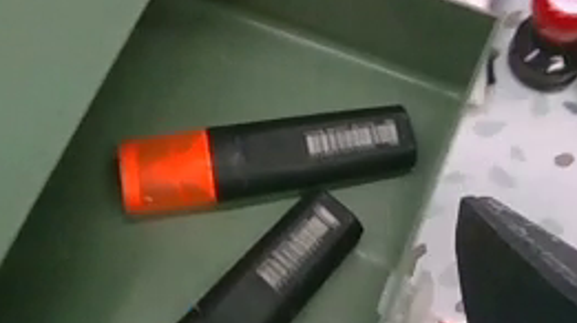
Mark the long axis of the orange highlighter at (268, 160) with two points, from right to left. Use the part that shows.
(415, 137) and (120, 183)
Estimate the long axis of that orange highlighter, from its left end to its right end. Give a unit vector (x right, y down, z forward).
x=0.98, y=-0.15, z=0.10
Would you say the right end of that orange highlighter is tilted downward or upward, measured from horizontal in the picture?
up
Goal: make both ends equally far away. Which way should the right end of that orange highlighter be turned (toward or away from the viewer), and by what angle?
turn it 4° toward the viewer
